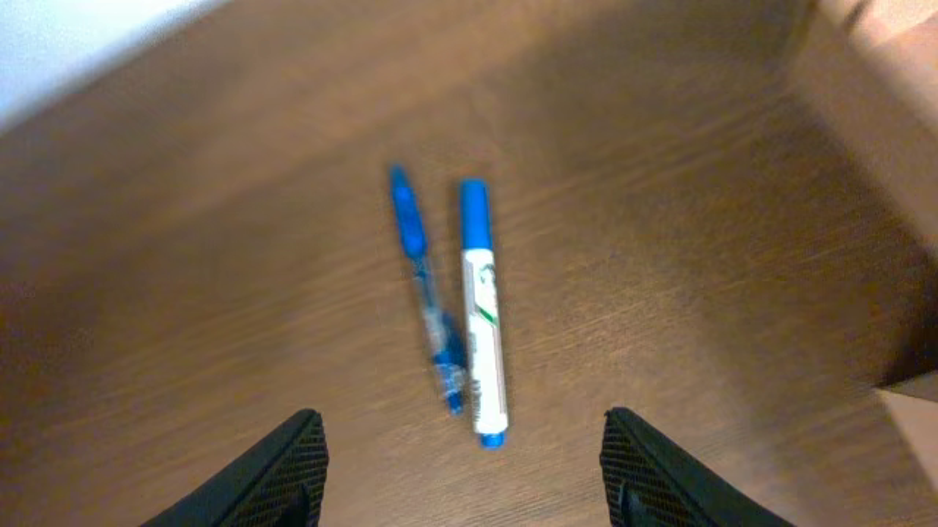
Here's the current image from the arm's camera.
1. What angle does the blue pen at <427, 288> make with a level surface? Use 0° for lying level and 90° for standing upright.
3 degrees
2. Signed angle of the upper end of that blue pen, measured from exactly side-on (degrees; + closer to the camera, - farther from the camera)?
-7
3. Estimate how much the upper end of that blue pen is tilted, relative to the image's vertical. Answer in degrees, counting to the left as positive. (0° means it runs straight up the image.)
16
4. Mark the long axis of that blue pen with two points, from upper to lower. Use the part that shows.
<393, 166> and <463, 413>
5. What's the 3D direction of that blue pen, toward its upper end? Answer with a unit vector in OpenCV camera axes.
x=-0.28, y=-0.95, z=0.14
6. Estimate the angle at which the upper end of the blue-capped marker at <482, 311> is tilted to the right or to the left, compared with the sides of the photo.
left by 5 degrees
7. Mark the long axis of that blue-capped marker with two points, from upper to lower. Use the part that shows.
<471, 180> and <493, 448>
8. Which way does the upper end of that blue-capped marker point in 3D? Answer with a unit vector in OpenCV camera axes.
x=-0.08, y=-0.99, z=0.12
